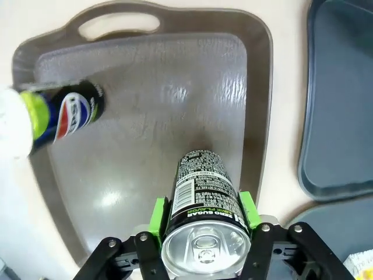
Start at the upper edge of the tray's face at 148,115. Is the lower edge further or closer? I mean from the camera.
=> further
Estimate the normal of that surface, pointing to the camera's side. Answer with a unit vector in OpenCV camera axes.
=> (-0.06, 0.36, -0.93)
